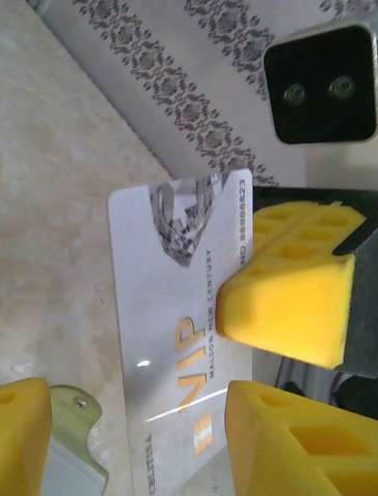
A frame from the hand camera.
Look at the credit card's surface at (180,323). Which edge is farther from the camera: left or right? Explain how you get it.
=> Normal (right, down, forward): (0.73, 0.11, -0.68)
Result: the right edge
